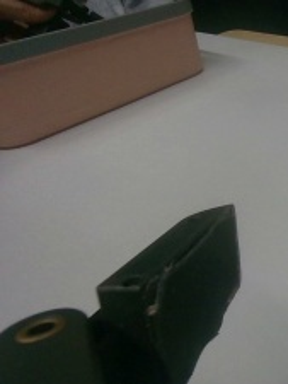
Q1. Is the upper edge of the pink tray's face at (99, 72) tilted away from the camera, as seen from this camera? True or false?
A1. false

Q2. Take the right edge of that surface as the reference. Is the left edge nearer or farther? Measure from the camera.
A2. nearer

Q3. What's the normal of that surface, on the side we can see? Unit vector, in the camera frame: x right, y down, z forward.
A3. [0.52, 0.36, -0.77]

